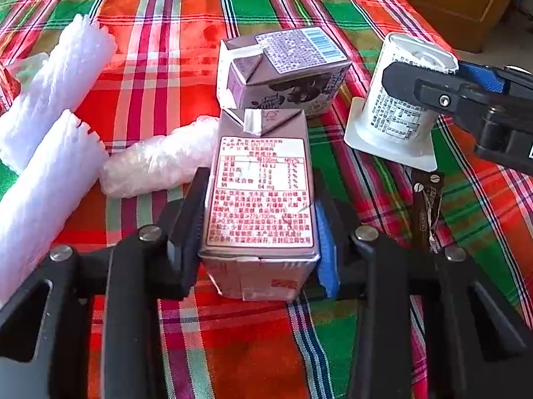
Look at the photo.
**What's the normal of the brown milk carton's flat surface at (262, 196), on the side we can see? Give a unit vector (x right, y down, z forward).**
[0.03, -0.50, -0.87]

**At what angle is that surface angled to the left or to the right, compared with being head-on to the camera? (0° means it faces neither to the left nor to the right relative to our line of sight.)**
right by 1 degree

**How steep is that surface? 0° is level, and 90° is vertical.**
10 degrees

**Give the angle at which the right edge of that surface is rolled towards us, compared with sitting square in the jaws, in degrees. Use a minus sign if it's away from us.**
1

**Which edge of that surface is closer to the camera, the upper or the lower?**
lower

